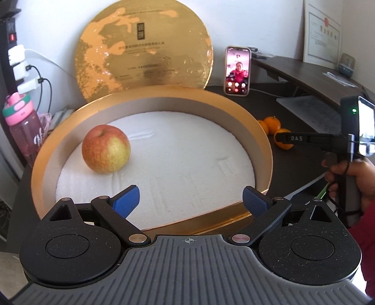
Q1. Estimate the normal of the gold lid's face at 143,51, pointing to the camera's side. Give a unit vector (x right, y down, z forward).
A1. x=0.21, y=0.35, z=-0.91

